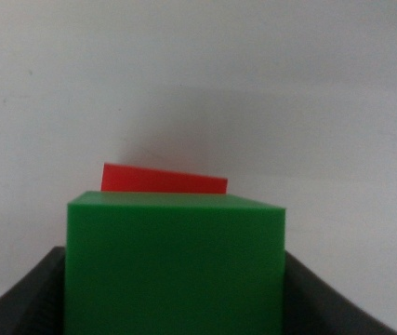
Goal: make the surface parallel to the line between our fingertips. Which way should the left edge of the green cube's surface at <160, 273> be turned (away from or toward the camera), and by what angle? Turn it away from the camera by 4 deg
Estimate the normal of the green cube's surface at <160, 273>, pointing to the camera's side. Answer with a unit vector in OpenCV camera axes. (0.20, -0.10, -0.98)
